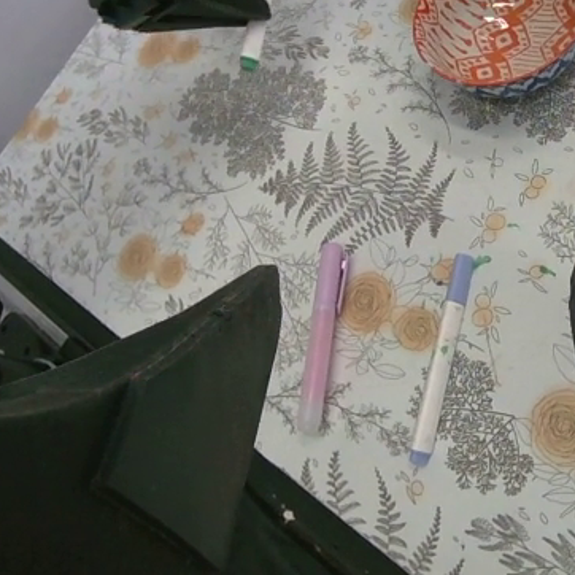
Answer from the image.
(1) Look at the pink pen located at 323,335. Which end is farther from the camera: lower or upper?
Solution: The upper end
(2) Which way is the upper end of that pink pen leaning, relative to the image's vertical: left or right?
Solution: Right
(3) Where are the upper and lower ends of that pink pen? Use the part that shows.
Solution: 338,242 and 306,434
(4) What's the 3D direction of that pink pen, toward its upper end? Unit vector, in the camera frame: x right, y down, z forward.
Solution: (0.17, -0.96, 0.20)
